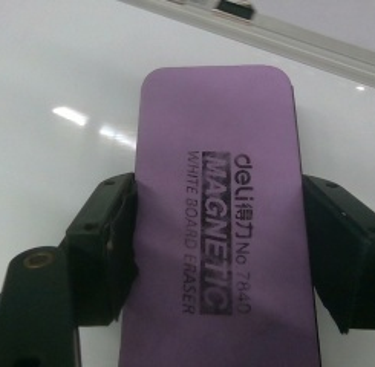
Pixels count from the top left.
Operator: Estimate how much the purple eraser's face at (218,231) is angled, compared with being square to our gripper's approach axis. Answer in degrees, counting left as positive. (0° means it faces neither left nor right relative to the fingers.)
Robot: 6
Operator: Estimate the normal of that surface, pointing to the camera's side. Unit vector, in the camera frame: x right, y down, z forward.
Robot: x=-0.07, y=-0.26, z=-0.96
